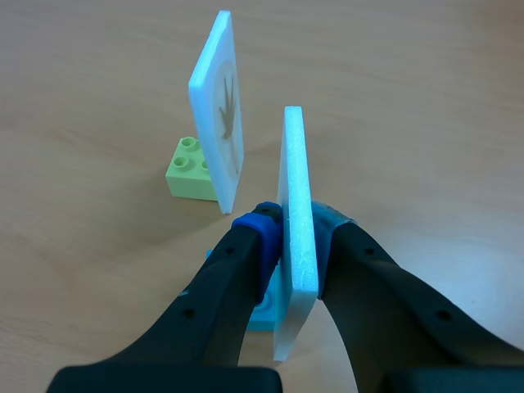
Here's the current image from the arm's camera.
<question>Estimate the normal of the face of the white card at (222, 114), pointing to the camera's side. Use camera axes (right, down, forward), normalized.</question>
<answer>x=0.99, y=0.10, z=-0.10</answer>
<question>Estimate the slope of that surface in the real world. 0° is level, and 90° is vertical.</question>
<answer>87°</answer>
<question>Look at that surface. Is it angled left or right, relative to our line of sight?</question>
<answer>right</answer>
